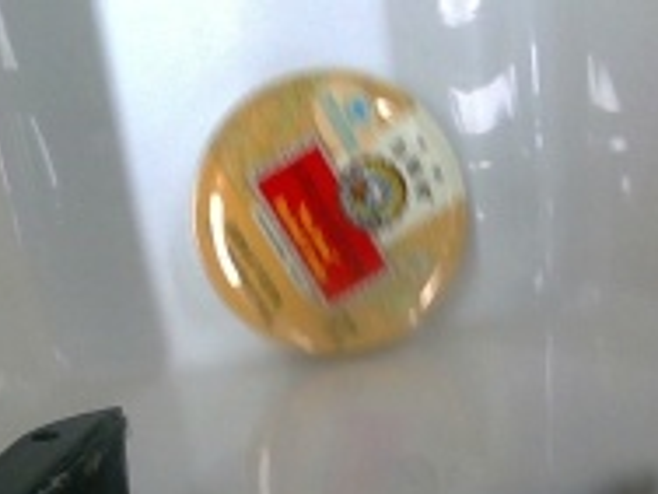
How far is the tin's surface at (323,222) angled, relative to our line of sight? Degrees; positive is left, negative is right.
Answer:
-3
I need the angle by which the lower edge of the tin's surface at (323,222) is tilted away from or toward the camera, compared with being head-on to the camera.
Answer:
2 degrees away
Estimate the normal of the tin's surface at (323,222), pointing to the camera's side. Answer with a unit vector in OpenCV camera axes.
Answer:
x=0.06, y=0.07, z=-1.00
